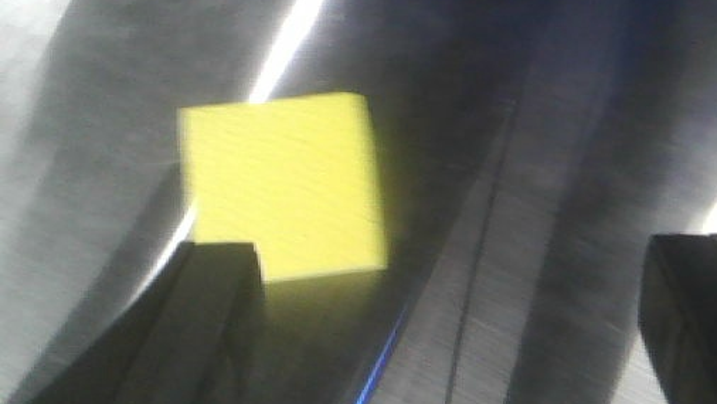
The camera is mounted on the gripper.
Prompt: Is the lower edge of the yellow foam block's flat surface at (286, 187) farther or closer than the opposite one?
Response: closer

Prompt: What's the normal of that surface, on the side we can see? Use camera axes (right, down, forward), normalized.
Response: x=-0.02, y=-0.16, z=-0.99

